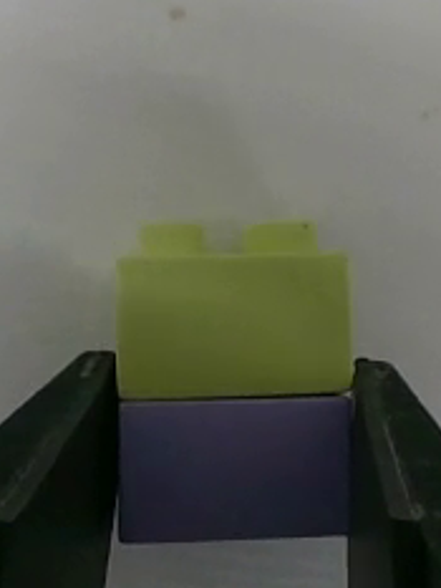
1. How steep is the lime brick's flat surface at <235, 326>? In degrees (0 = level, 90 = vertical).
9 deg
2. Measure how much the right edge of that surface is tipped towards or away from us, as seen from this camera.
away by 5 deg
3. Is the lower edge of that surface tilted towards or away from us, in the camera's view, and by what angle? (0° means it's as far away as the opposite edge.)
away by 3 deg
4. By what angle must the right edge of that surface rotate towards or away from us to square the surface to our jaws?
turn it towards us by 6 deg
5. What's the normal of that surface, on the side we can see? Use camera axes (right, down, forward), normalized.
x=0.07, y=0.01, z=-1.00
